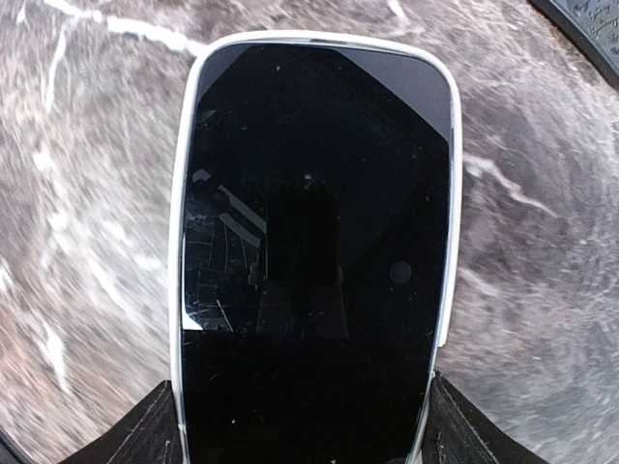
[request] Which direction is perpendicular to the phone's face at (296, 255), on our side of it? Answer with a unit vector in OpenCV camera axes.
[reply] (0.05, 0.02, -1.00)
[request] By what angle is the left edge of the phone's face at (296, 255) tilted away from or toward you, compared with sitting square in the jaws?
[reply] 2° toward me
